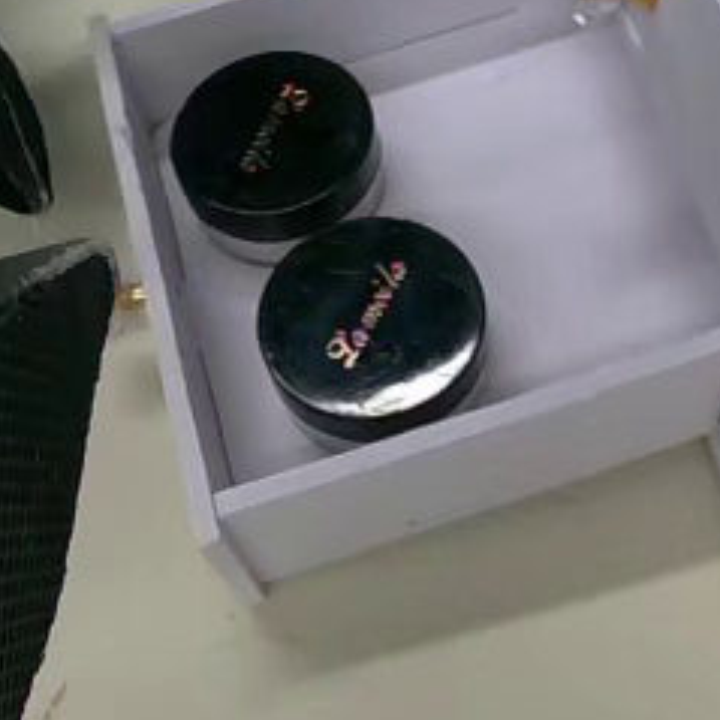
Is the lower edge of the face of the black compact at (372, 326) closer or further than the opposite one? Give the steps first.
Normal (right, down, forward): (-0.12, -0.38, -0.92)
Result: Closer.
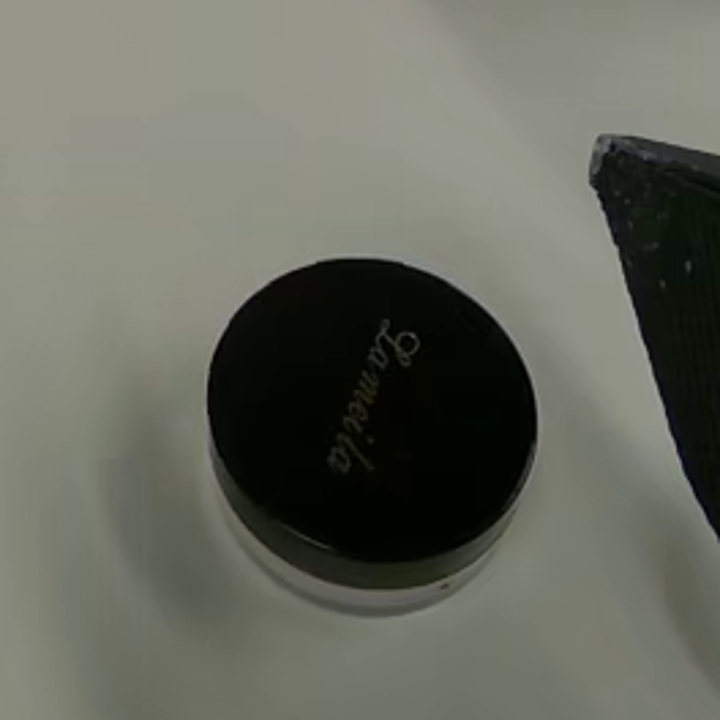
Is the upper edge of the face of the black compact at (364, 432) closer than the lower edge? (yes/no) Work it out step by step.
Normal (right, down, forward): (-0.09, -0.38, -0.92)
Result: No.
